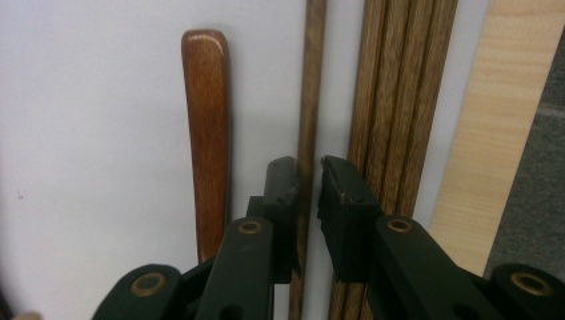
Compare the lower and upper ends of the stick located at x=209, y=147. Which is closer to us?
Upper.

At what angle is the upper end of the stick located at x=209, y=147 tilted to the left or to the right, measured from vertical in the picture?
1° left.

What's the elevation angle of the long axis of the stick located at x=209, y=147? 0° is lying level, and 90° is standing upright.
1°.

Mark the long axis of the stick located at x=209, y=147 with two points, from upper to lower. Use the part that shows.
x=207, y=30 and x=212, y=260

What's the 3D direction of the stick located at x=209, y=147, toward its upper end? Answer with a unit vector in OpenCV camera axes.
(0.03, -0.98, -0.20)

